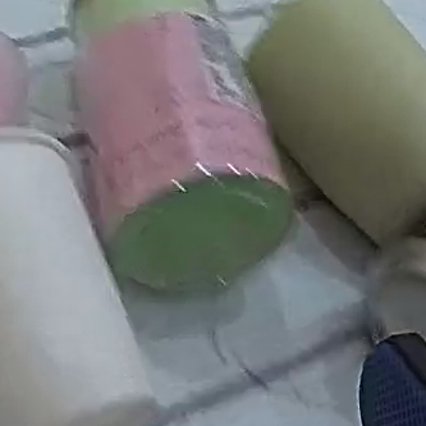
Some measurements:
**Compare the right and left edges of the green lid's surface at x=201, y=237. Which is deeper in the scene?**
the right edge

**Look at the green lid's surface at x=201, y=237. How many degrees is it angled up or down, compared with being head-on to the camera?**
48° down

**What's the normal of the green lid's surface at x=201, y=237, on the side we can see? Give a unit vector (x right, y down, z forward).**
[0.27, 0.70, -0.66]

